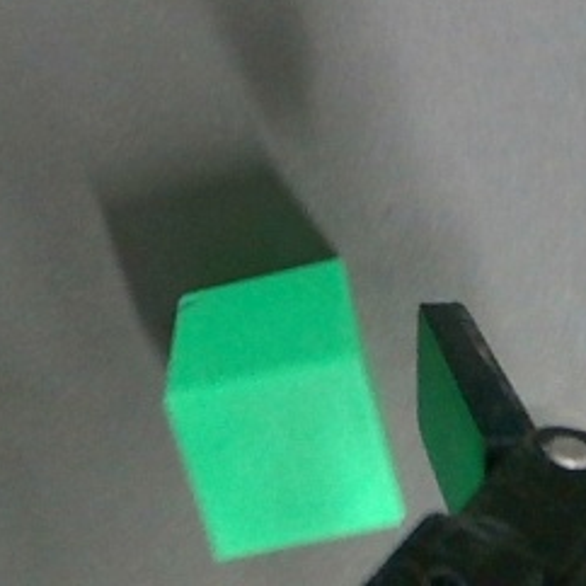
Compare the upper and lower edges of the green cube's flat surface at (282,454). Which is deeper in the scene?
The lower edge
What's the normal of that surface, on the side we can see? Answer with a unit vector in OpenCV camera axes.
[0.08, 0.46, -0.88]
